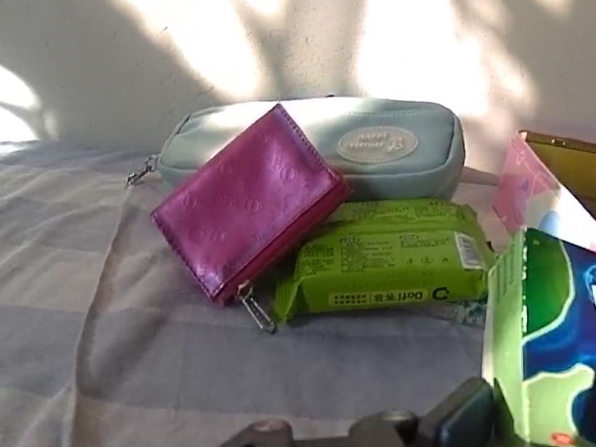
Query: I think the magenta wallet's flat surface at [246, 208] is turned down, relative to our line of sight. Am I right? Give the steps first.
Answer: Normal (right, down, forward): x=-0.10, y=-0.17, z=-0.98
Result: No
